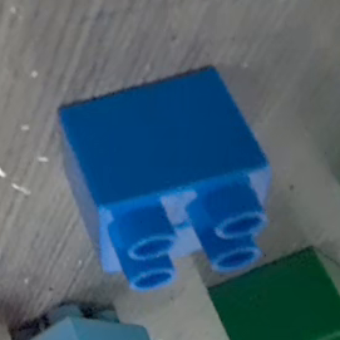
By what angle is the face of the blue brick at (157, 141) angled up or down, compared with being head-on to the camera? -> up by 23°
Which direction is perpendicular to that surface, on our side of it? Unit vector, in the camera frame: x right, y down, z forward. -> (0.04, -0.36, -0.93)
